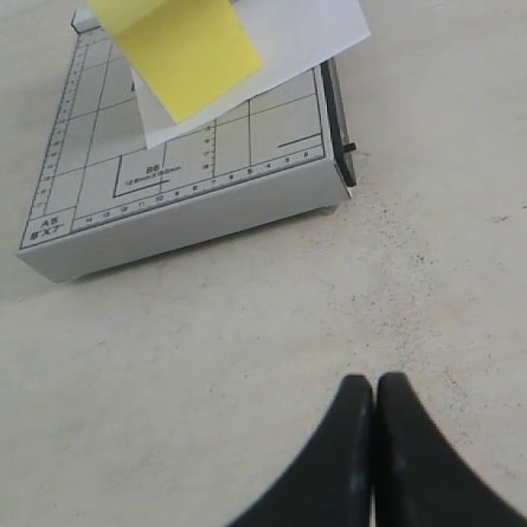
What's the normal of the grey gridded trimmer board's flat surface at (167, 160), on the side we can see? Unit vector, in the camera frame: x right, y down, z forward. (-0.41, -0.55, -0.73)
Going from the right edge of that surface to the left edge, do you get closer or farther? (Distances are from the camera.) farther
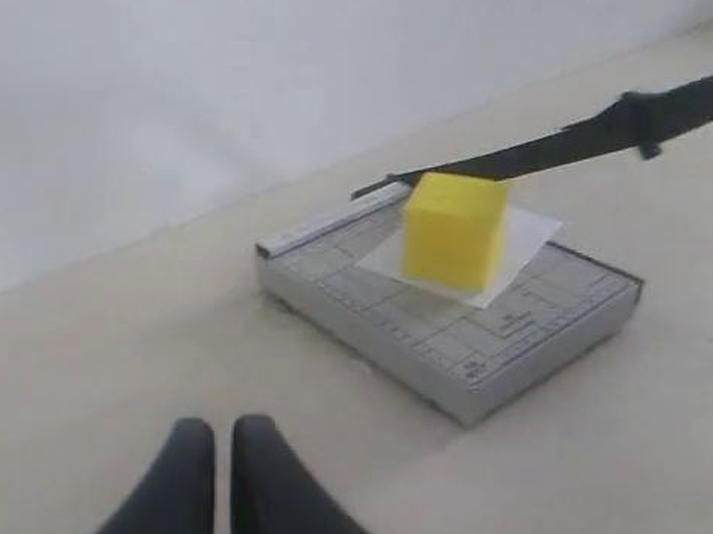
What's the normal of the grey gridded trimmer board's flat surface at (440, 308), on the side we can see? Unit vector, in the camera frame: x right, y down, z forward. (0.01, -0.84, -0.54)
